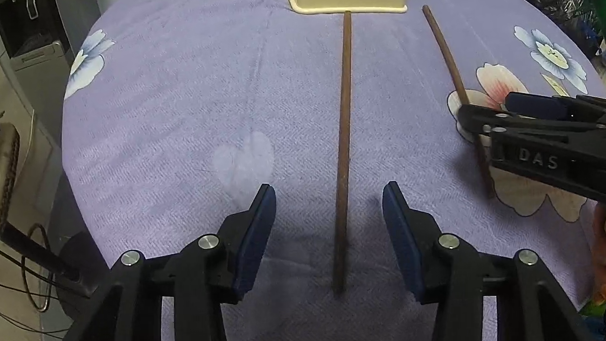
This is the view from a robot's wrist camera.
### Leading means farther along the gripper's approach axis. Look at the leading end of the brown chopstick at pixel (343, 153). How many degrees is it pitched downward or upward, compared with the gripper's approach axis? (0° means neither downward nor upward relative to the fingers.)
Upward by 33°.

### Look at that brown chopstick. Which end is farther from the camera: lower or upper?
The upper end.

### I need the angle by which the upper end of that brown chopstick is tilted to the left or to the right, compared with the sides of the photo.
To the right by 2°.

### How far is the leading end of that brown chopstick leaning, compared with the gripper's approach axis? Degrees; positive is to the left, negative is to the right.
-4

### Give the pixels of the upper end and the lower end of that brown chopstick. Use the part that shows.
(347, 11) and (337, 295)

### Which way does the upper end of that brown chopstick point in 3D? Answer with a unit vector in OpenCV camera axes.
x=0.12, y=-0.85, z=0.51

